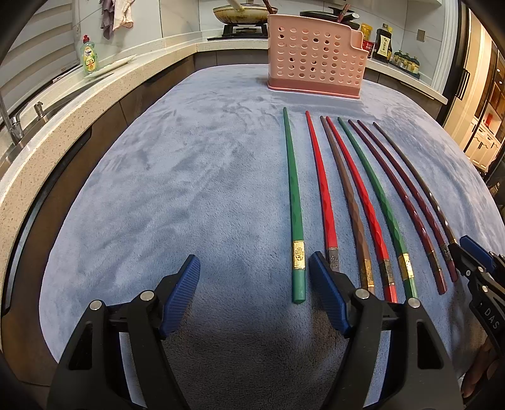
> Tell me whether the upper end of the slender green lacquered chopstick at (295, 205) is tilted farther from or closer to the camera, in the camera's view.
farther from the camera
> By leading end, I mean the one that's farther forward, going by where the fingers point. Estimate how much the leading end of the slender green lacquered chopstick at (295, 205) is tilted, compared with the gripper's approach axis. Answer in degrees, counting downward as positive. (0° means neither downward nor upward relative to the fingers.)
-37
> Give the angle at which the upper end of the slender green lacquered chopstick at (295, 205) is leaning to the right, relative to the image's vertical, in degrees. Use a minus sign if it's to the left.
-4
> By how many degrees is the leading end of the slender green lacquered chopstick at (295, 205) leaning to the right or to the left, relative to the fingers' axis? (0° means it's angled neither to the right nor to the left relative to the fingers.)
5° to the right
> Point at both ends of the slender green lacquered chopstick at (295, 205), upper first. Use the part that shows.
(284, 107) and (299, 303)
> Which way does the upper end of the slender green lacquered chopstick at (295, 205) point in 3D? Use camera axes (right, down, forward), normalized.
[0.08, -0.79, 0.61]
